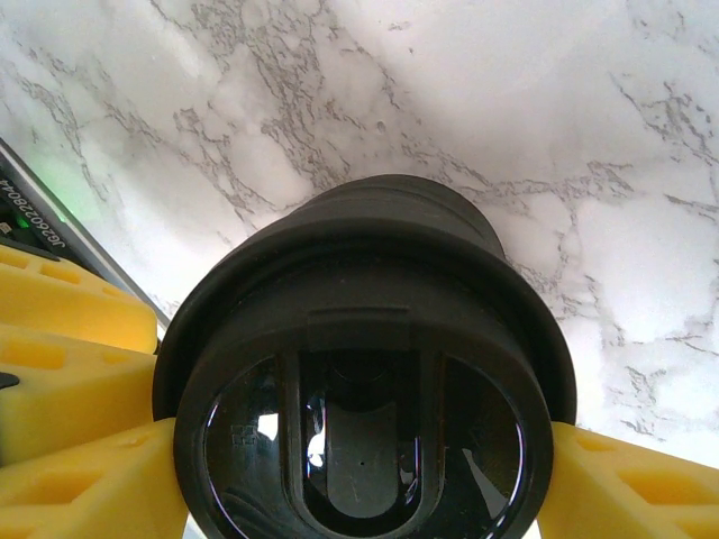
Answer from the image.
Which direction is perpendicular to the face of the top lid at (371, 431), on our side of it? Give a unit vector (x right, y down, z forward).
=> x=-0.05, y=0.26, z=-0.96
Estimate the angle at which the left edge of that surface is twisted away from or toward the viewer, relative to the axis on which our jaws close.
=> away by 2 degrees
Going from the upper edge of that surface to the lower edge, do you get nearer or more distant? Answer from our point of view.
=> more distant
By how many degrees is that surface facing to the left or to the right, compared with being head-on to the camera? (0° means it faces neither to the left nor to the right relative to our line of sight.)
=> left by 2 degrees
